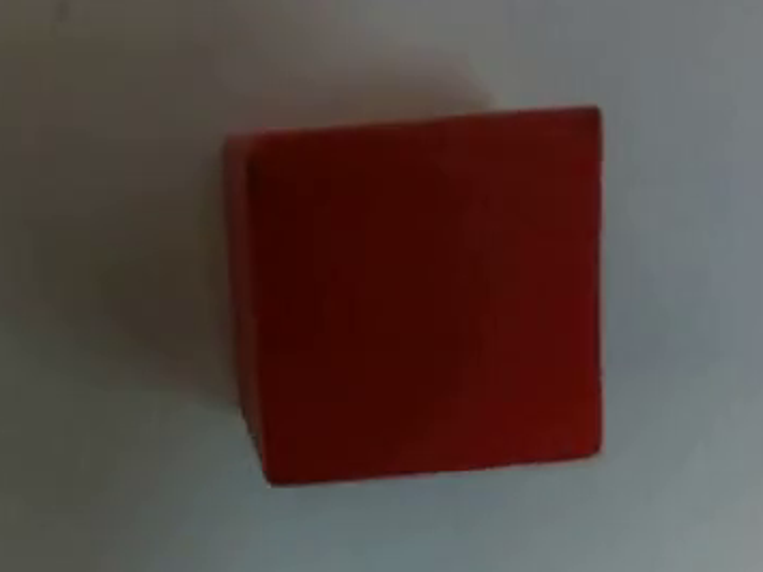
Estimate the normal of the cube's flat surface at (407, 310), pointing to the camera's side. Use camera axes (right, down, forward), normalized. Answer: [0.15, 0.04, -0.99]
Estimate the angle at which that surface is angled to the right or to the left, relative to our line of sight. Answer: 9° to the right
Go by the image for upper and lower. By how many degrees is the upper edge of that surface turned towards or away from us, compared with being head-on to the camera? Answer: 3° towards us
